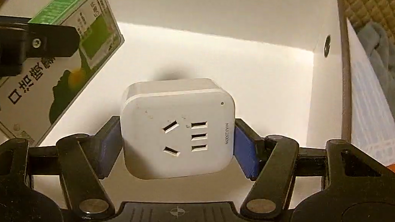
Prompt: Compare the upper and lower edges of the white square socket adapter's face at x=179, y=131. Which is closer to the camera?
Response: Upper.

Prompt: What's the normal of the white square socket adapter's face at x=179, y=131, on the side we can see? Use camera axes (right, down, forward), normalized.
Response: x=0.14, y=0.33, z=-0.94

